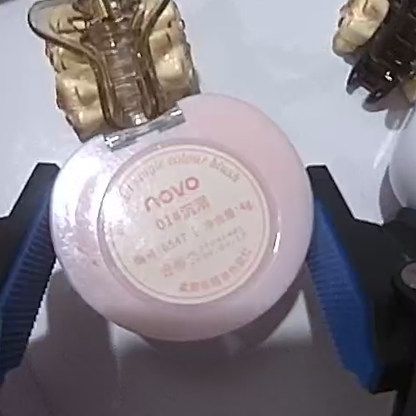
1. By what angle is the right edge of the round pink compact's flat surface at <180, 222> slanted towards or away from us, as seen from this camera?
away by 2 degrees
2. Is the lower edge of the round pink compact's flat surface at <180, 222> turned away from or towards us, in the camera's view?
towards
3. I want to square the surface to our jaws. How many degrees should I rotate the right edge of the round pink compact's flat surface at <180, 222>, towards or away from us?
turn it towards us by 1 degree
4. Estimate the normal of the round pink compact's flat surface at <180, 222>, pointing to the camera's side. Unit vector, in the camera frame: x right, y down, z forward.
x=0.08, y=-0.26, z=-0.96
